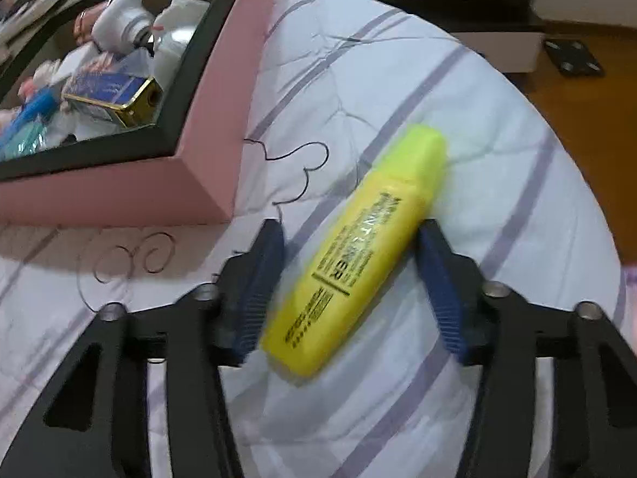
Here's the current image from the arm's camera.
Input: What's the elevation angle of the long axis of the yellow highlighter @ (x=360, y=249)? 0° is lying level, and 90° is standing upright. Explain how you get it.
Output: Ends: upper (x=434, y=129); lower (x=280, y=364)
Axis, lower to upper (right, down, forward): (0.57, -0.82, 0.11)
Up: (-0.20, -0.39, -0.90)
Result: 6°
